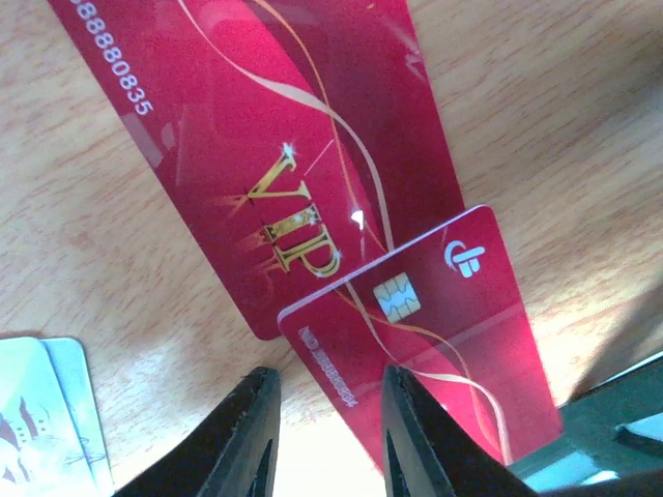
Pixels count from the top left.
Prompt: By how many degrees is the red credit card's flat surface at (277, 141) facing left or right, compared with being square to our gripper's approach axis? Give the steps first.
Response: Normal (right, down, forward): (0.21, 0.37, -0.90)
Fingers: (0.01, -0.44, 0.90)
Result: 12 degrees right

